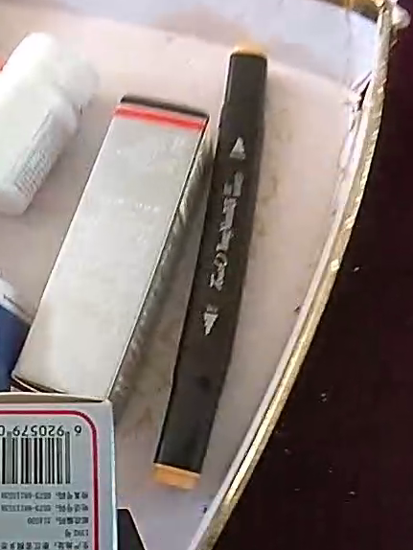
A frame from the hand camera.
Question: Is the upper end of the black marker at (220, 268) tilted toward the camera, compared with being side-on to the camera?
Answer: No

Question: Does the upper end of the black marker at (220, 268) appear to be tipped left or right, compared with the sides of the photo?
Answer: Right

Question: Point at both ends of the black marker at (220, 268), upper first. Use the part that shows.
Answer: (250, 50) and (172, 486)

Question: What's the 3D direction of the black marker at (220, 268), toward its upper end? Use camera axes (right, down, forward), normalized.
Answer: (0.19, -0.93, 0.31)

